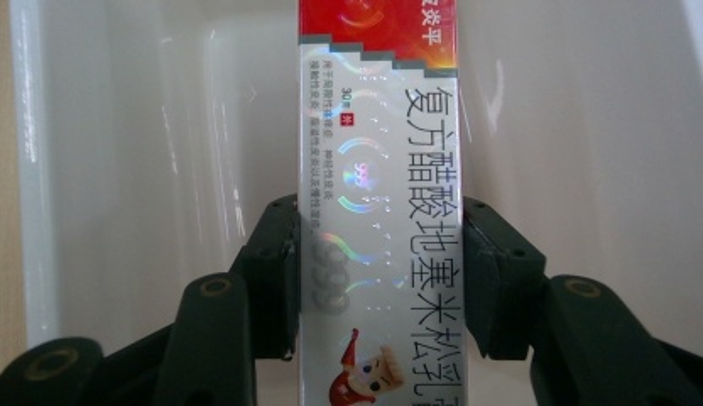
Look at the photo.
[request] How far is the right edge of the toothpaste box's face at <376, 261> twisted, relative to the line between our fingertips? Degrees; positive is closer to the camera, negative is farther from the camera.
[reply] 3
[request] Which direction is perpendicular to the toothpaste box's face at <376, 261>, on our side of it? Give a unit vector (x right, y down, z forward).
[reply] x=-0.02, y=-0.11, z=-0.99
